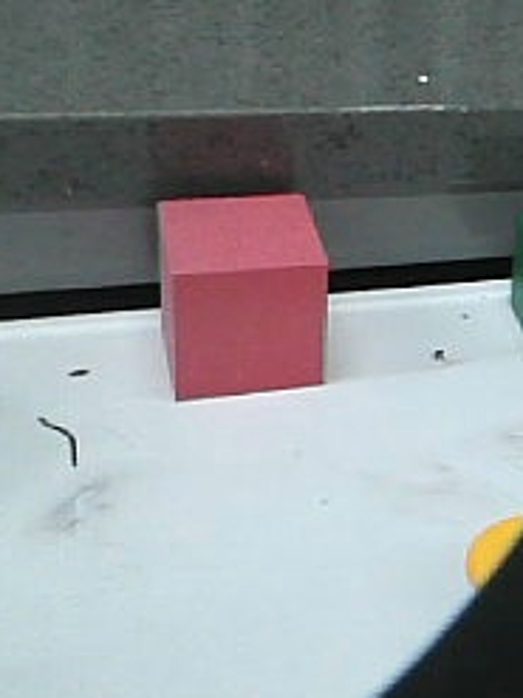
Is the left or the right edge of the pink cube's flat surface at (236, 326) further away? right
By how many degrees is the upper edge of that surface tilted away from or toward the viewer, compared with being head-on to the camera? toward by 34°
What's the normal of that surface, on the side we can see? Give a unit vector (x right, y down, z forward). x=0.13, y=0.57, z=-0.81
